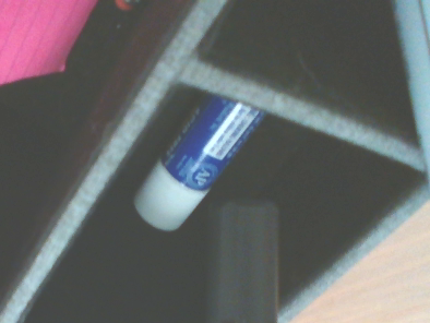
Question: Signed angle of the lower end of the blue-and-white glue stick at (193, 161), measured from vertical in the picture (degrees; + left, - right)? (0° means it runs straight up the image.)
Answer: 36

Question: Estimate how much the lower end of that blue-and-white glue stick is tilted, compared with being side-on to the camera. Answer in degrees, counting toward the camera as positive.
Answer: -24

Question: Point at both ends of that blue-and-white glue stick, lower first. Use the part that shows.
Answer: (148, 222) and (241, 96)

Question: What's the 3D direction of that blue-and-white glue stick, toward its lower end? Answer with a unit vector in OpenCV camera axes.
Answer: (-0.55, 0.74, 0.38)

